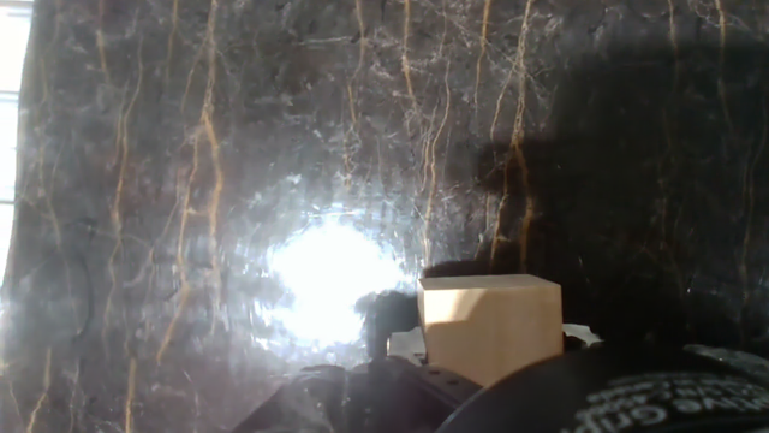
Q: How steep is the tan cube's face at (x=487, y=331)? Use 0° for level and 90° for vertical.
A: 2°
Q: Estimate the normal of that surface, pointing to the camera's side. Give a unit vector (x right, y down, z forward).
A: x=0.00, y=-0.04, z=-1.00
